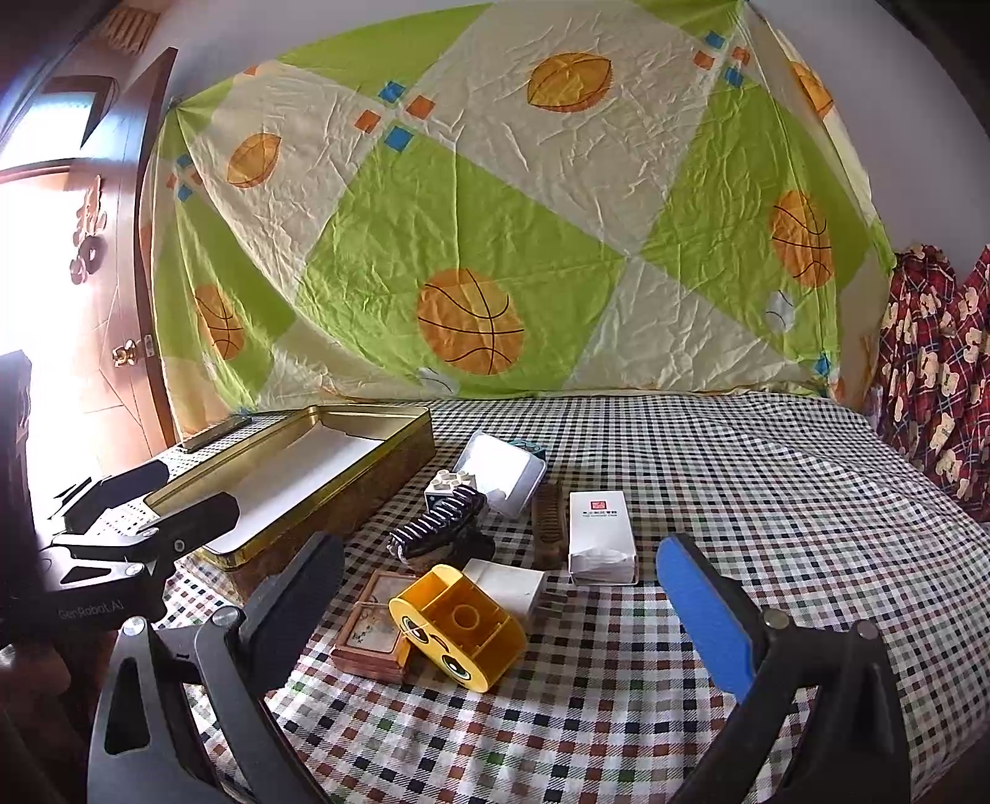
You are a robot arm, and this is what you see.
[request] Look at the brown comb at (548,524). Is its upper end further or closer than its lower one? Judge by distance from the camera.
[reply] further
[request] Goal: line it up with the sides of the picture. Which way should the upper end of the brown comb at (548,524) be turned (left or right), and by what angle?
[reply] turn it 3° right
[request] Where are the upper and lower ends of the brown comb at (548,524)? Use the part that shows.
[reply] (546,478) and (550,570)
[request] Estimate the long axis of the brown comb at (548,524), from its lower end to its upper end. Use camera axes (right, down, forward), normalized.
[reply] x=0.09, y=-0.30, z=0.95
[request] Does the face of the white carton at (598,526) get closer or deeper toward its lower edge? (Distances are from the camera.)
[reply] closer
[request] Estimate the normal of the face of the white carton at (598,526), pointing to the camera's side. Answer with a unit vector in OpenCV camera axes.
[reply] x=-0.07, y=-0.96, z=-0.27
